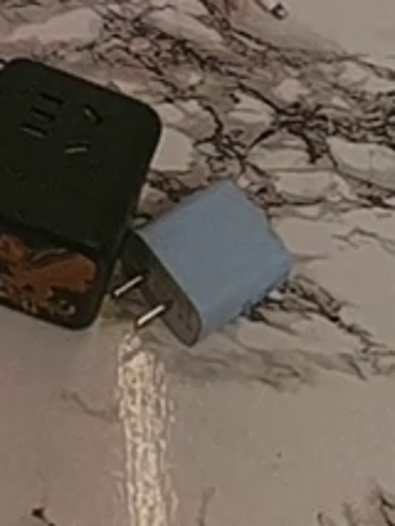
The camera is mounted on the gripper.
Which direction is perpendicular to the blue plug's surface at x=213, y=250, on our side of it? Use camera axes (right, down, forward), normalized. [0.22, -0.46, -0.86]
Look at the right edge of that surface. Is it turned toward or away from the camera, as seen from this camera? Away.
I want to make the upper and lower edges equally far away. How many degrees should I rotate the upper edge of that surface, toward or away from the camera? Turn it toward the camera by 29 degrees.
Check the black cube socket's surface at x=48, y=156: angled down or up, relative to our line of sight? Up.
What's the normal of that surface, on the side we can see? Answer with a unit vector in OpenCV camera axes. [0.21, -0.45, -0.87]
